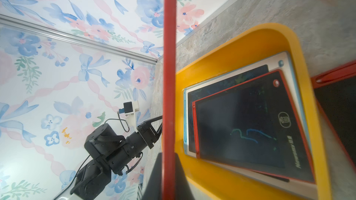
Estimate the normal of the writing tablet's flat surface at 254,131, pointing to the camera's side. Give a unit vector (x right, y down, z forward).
(-0.85, -0.10, -0.51)
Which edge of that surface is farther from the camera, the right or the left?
Left.
